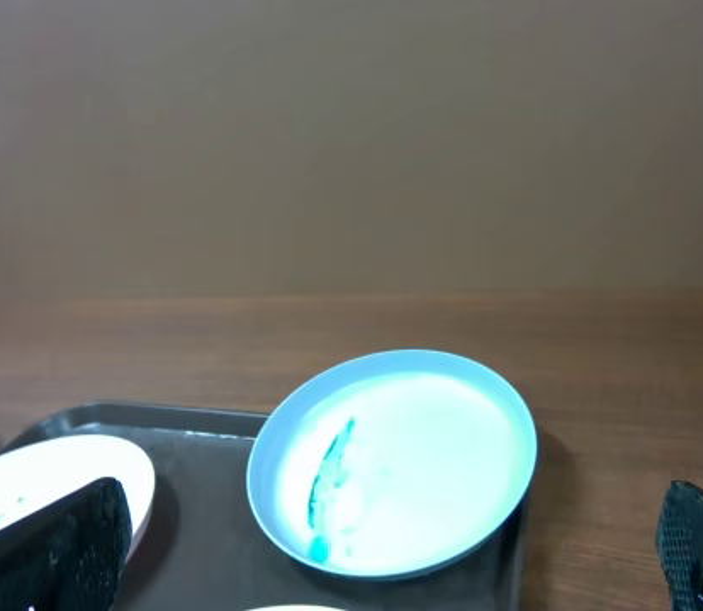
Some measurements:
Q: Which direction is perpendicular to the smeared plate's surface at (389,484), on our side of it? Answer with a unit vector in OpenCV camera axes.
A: [-0.19, -0.83, -0.53]
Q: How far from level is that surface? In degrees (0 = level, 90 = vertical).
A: 9°
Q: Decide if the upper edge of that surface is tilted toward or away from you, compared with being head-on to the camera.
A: away from me
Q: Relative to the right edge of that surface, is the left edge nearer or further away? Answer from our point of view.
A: further away
